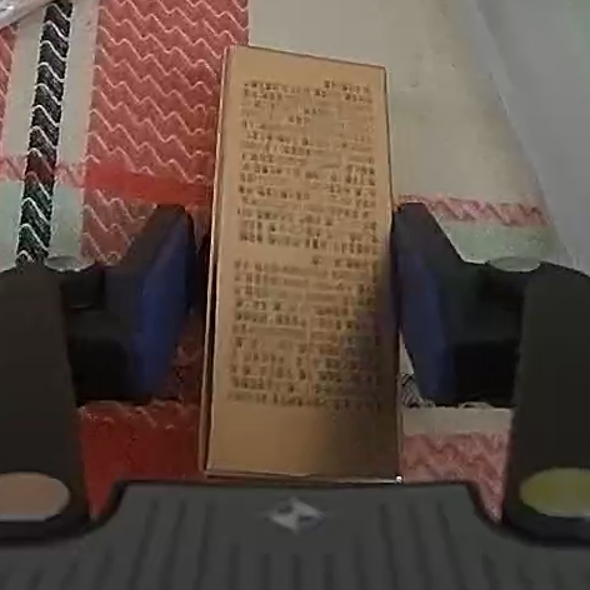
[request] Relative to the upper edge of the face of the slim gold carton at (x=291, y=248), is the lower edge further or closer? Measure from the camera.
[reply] Closer.
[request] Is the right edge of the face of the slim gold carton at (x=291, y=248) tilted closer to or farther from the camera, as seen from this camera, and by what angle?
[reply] Farther from the camera by 8 degrees.
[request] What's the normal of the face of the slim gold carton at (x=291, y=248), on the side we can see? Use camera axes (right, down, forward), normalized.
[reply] (0.13, -0.38, -0.92)
